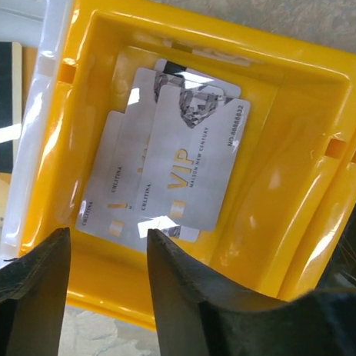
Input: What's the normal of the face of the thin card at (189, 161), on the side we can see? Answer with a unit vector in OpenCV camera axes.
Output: (0.05, 0.23, -0.97)
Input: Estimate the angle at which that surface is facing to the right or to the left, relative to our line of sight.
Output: to the right by 5 degrees
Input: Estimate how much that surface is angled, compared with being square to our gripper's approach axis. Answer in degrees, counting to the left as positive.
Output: 10
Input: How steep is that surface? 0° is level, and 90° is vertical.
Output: 1 degree
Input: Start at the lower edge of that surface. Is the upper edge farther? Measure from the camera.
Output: no
